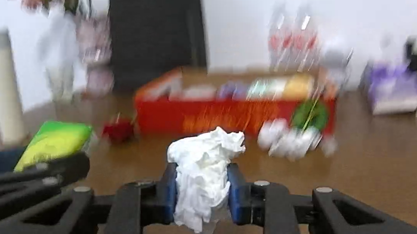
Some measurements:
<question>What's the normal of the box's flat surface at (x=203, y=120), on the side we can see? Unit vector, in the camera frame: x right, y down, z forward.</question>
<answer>[-0.25, 0.37, -0.89]</answer>
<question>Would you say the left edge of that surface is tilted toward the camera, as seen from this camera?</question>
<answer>Nope.</answer>
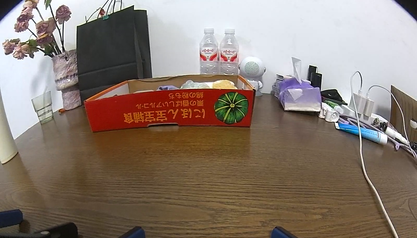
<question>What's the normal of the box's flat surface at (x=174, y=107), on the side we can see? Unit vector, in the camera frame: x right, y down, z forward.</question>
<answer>[-0.02, 0.38, -0.92]</answer>
